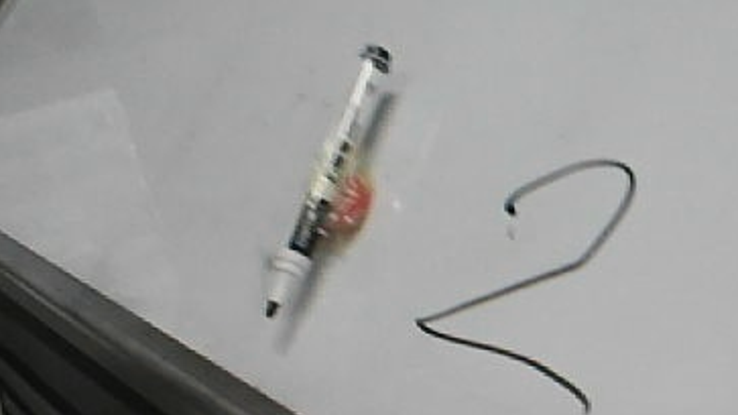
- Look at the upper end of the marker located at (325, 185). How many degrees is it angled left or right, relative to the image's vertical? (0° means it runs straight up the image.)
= 22 degrees right
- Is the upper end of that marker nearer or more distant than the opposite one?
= more distant
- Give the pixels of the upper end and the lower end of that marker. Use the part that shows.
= (381, 46) and (270, 317)
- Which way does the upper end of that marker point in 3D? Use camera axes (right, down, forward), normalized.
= (0.37, -0.88, 0.30)
